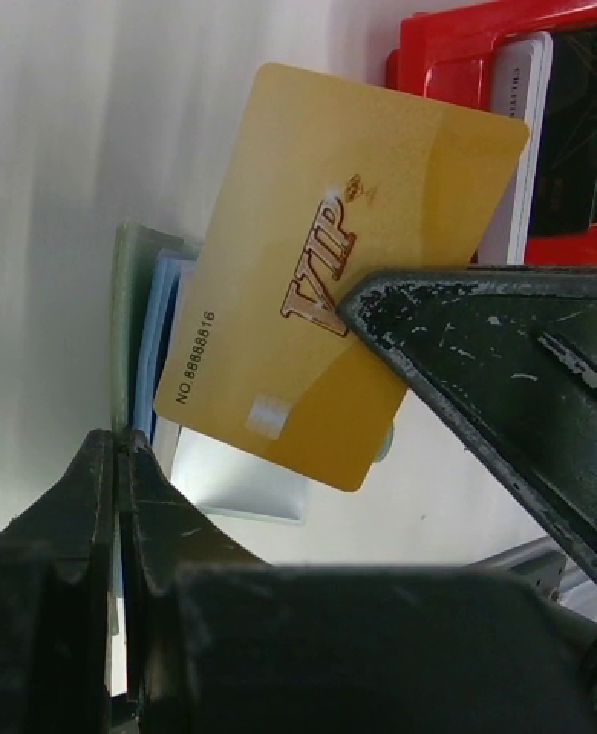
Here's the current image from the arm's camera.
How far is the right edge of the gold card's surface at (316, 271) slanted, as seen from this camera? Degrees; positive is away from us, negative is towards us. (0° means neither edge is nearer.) 5
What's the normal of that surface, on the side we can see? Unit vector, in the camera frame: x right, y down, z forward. (0.06, 0.19, -0.98)
